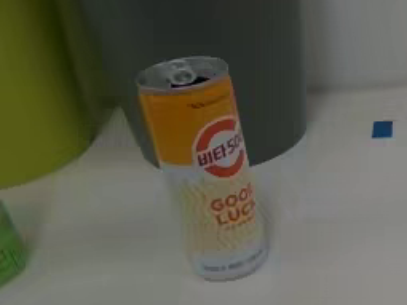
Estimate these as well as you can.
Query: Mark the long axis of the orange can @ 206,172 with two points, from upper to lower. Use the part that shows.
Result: 171,60 and 239,277
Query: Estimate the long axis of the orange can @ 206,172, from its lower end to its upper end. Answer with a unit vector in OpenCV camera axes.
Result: x=-0.25, y=-0.88, z=-0.41
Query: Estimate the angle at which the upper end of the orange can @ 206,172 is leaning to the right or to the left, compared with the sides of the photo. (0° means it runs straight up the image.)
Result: 17° left
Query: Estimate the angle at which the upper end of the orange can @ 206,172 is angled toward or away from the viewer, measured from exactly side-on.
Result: 27° toward
